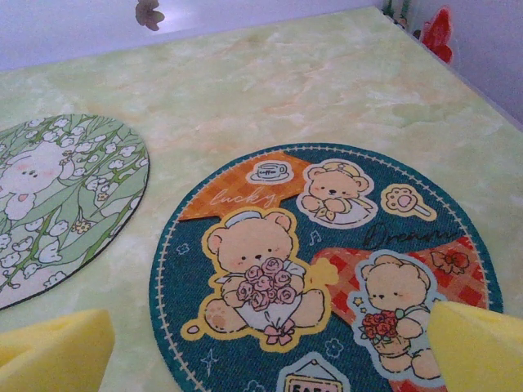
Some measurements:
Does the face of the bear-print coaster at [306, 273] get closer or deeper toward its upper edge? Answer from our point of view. Deeper.
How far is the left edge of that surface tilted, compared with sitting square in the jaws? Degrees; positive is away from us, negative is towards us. 3
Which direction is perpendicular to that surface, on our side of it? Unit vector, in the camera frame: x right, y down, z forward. [-0.08, -0.63, -0.77]
